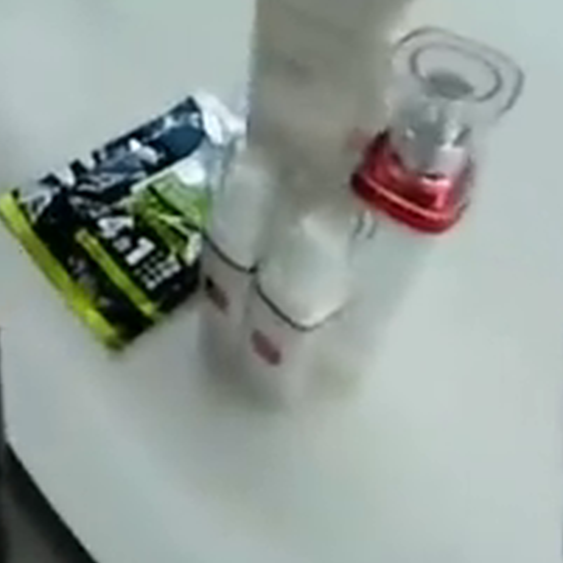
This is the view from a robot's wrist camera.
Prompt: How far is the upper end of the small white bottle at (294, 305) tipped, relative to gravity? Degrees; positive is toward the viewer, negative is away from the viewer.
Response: -8

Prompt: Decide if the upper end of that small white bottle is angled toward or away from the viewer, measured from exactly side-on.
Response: toward the viewer

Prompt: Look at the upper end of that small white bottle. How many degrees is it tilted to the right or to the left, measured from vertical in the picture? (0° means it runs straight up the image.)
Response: to the right by 17°

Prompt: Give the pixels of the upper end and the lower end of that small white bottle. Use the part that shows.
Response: (322, 211) and (264, 398)

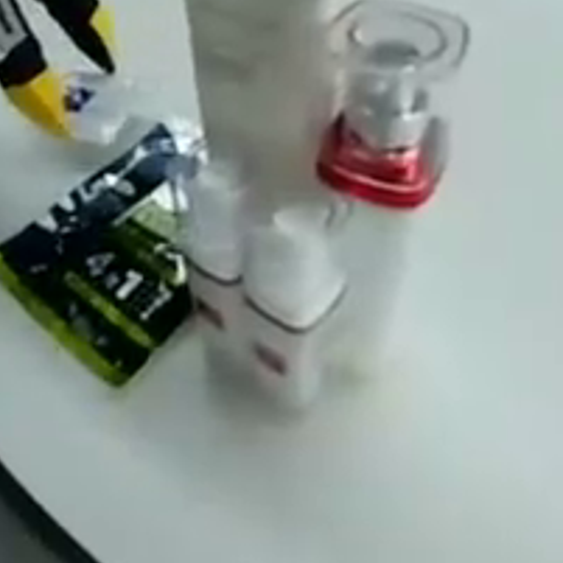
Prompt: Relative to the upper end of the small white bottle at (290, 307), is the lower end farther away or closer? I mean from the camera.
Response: farther away

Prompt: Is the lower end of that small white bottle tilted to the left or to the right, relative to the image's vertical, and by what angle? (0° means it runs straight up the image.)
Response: to the left by 2°

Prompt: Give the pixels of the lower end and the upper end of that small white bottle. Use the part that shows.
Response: (285, 409) and (294, 205)

